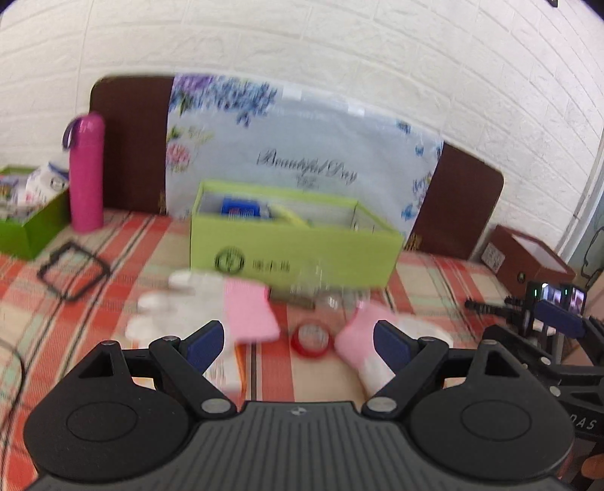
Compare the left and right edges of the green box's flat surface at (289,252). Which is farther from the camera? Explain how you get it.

Normal (right, down, forward): (0.24, 0.46, -0.85)
Result: right

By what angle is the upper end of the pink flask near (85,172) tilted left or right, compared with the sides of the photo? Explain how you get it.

Ends: upper (88,112); lower (88,232)
Result: 0°

